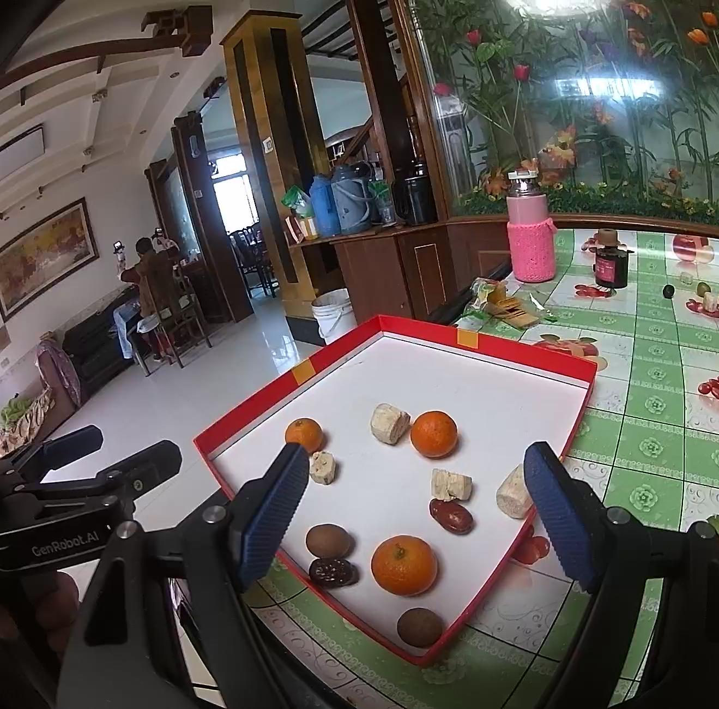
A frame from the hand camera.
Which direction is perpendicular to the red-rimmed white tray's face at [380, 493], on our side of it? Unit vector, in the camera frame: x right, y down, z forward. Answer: (-0.24, -0.84, -0.48)
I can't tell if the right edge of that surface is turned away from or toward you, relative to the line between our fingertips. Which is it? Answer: Toward
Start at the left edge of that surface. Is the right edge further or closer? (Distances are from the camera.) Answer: Closer
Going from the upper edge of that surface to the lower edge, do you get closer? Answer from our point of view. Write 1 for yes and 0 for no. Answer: 1
